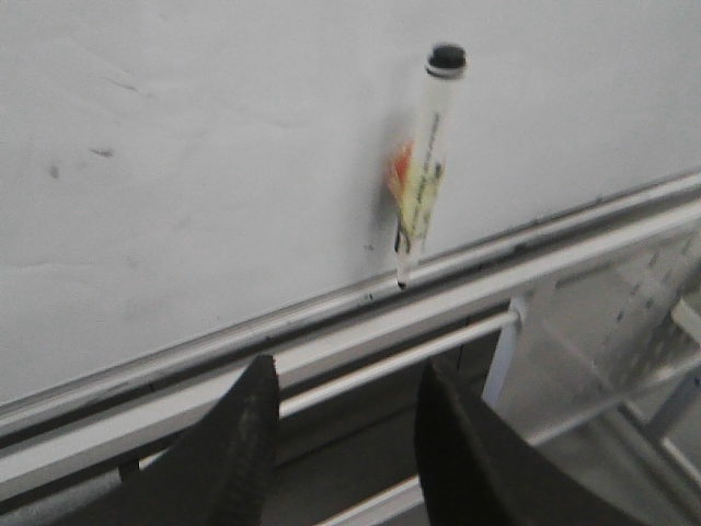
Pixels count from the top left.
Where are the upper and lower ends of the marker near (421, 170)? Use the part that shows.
(446, 43) and (399, 288)
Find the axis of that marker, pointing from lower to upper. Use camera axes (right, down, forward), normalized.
[0.07, -0.72, -0.69]
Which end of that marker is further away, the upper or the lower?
Lower.
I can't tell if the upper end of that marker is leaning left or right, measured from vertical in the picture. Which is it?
Right.
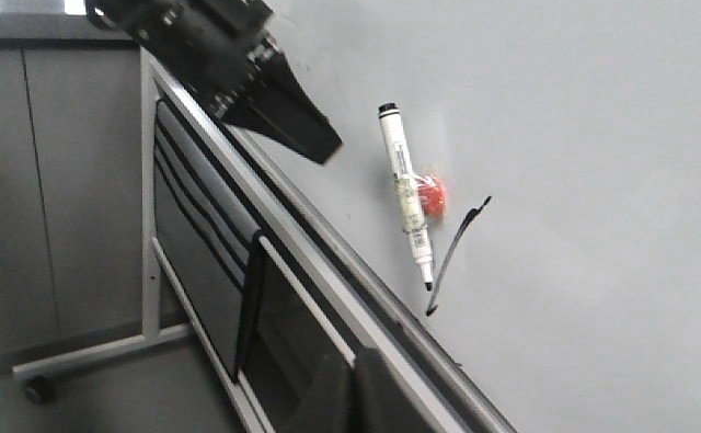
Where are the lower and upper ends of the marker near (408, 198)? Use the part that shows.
(430, 290) and (386, 103)
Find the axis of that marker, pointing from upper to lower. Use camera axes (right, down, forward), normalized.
[0.24, 0.97, 0.03]
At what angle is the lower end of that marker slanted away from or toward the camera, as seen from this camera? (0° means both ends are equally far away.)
1° away.
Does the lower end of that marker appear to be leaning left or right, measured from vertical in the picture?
Right.
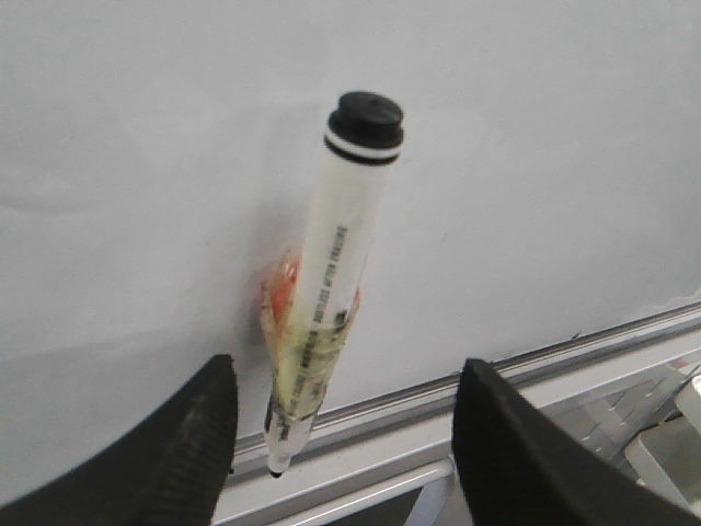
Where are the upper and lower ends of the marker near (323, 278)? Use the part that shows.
(371, 92) and (273, 475)
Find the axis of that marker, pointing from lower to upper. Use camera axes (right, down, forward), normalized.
[0.22, -0.74, -0.63]
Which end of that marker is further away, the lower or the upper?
Lower.
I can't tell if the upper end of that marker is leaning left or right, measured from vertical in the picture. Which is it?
Right.
